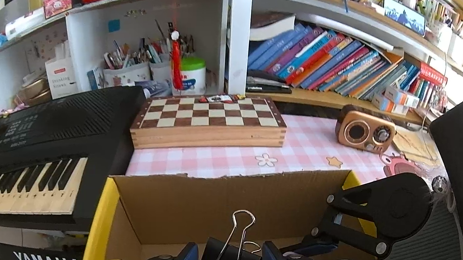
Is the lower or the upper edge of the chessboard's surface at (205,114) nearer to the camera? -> Lower.
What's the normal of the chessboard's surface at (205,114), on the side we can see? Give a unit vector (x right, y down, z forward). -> (0.06, -0.84, -0.53)
